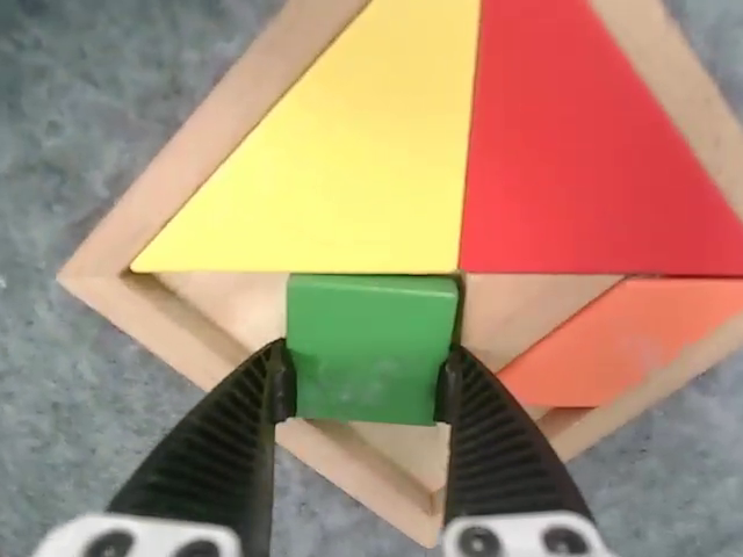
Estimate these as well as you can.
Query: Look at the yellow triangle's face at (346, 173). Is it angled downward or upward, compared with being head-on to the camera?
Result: downward
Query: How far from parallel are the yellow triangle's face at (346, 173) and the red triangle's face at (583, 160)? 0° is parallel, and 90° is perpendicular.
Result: 2 degrees
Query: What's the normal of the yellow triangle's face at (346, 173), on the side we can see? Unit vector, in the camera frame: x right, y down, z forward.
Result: [0.03, 0.39, -0.92]
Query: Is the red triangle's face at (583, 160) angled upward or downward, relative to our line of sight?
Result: downward
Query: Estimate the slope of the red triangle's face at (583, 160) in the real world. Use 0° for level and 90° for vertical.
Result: 2 degrees
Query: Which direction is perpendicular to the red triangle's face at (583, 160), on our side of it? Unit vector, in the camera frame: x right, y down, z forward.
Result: [0.07, 0.38, -0.92]
